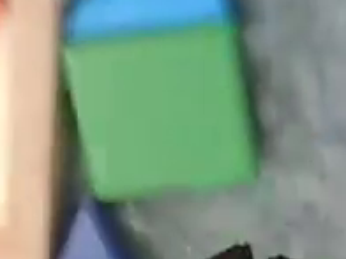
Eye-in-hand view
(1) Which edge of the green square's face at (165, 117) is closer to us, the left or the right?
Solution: right
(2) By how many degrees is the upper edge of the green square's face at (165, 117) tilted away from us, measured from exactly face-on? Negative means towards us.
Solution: -19
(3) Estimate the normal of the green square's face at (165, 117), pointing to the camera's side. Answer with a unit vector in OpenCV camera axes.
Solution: x=-0.13, y=0.33, z=-0.93
